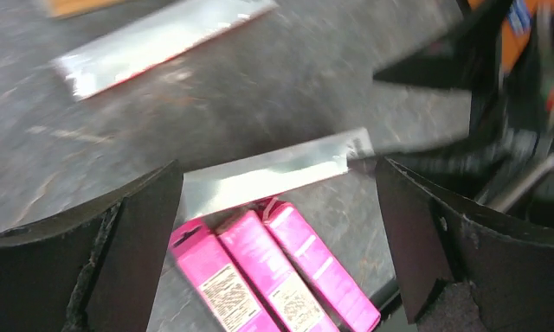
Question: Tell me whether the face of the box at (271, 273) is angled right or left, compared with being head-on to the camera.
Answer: right

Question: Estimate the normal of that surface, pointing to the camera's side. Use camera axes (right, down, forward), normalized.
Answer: [0.34, -0.01, -0.94]

